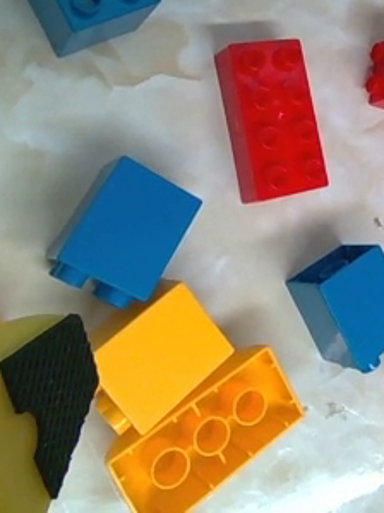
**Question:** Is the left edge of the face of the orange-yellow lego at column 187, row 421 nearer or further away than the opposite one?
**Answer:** Nearer.

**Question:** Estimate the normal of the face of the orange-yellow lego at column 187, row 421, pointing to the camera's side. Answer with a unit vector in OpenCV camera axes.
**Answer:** x=0.29, y=0.02, z=-0.96

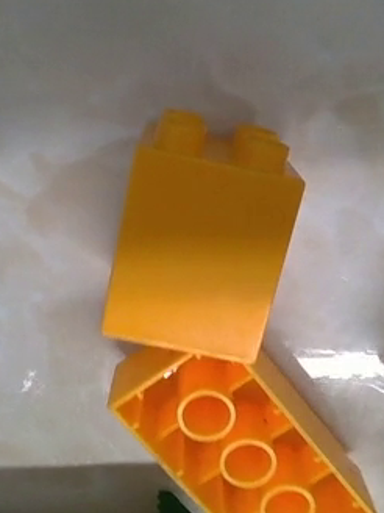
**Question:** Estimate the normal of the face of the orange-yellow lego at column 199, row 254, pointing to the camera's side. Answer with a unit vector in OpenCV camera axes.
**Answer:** x=0.02, y=0.30, z=-0.95

